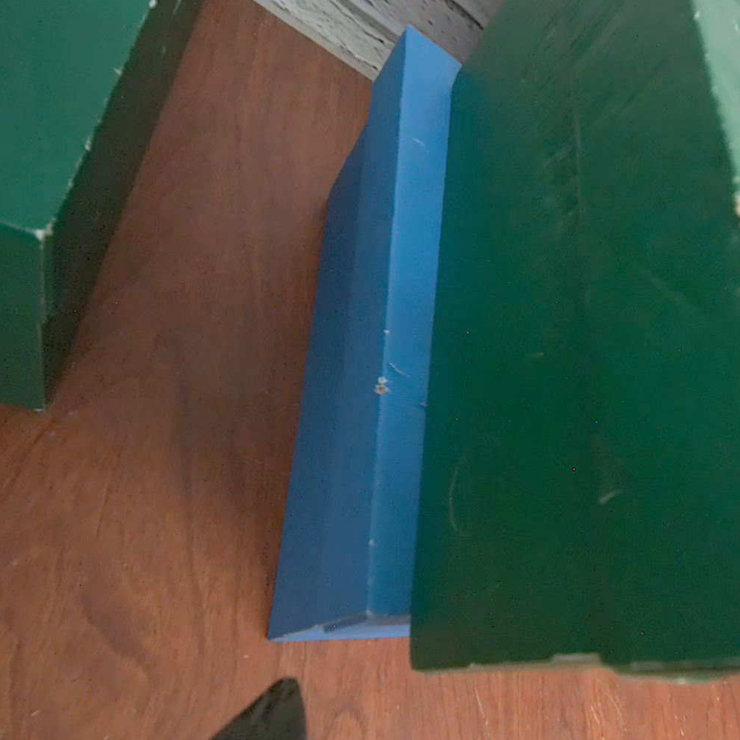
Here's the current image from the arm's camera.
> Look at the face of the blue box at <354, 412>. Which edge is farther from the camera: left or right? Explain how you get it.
Normal (right, down, forward): [-0.93, -0.23, -0.29]
Result: left
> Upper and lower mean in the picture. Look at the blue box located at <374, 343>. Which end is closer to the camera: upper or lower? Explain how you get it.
Ends: lower <339, 639>; upper <412, 29>
Axis, upper to lower (right, down, forward): [-0.12, 0.91, -0.39]
Result: lower
